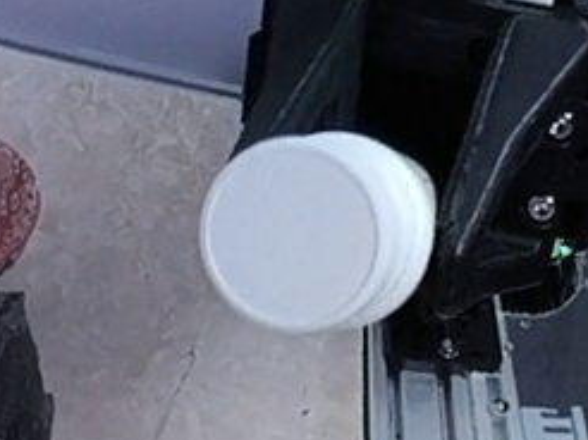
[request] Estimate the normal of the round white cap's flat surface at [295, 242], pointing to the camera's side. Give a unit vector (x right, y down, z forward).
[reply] [-0.29, 0.09, -0.95]
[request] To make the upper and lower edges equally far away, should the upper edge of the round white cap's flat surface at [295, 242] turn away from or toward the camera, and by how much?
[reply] Turn it away from the camera by 7 deg.
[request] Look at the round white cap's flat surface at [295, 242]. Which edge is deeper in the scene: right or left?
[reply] The left edge.
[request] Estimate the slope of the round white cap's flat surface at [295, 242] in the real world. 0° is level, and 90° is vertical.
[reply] 57 deg.
